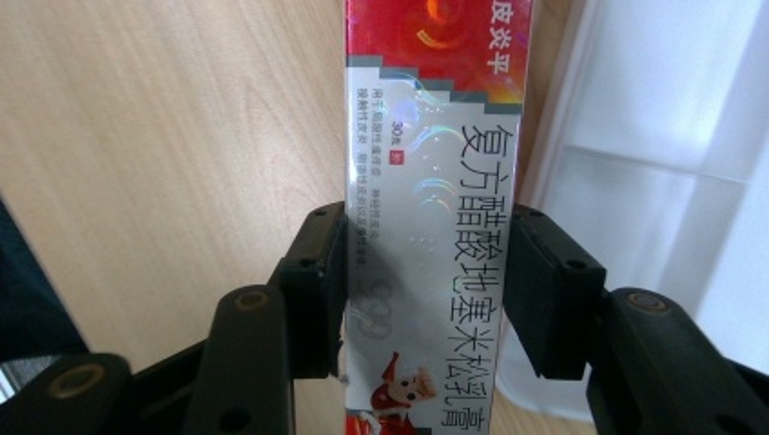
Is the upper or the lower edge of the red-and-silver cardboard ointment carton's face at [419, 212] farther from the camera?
lower

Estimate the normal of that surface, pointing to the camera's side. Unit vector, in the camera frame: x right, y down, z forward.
(-0.07, 0.19, -0.98)

